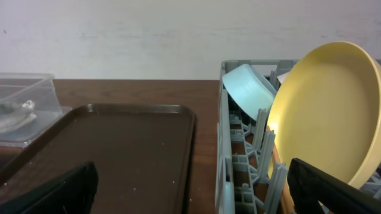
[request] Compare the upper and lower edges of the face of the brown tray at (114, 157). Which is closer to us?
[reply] the lower edge
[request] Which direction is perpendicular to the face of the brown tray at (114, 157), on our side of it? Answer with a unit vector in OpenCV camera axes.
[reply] x=-0.04, y=-0.86, z=-0.51
